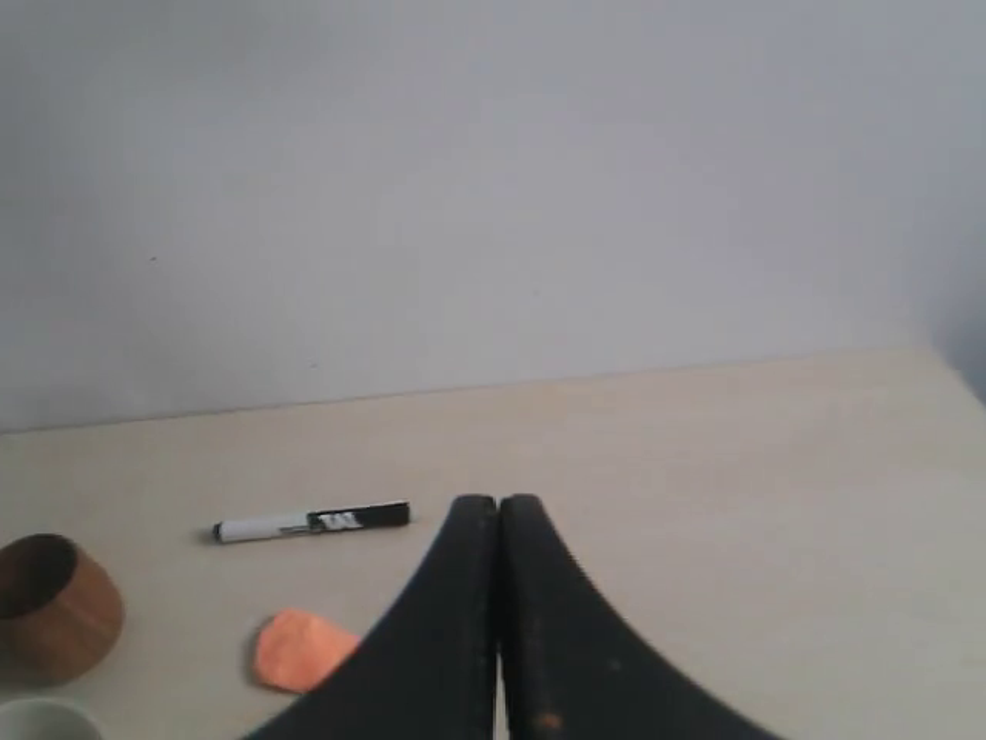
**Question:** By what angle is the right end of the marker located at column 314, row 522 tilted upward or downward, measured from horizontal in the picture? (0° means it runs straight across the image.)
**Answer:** Up by 6 degrees.

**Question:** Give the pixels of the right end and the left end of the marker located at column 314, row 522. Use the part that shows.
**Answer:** column 409, row 513 and column 213, row 533

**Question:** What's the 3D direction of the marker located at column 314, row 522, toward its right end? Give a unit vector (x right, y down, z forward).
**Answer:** [1.00, -0.10, -0.01]

